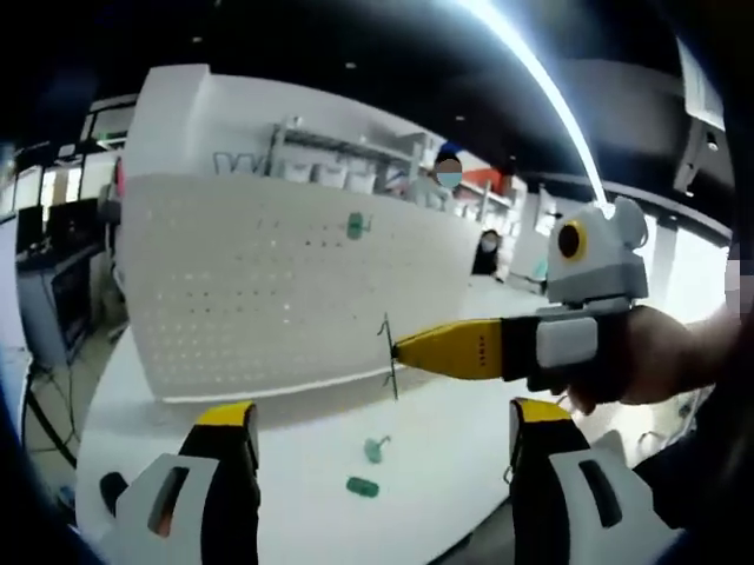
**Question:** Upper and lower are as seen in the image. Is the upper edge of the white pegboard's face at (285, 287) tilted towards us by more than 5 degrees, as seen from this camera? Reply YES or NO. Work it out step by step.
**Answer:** Normal (right, down, forward): [0.54, 0.31, -0.78]
Result: YES

